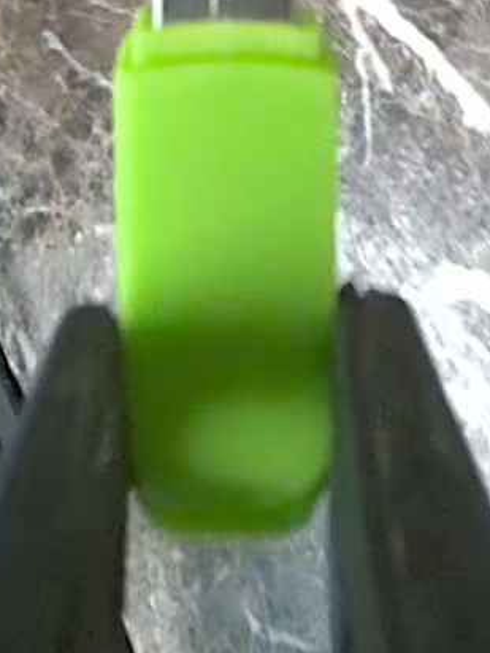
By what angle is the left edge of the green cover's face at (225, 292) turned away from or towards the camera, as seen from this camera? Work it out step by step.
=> Normal (right, down, forward): (0.03, 0.52, -0.85)
Result: Towards by 1 degree.
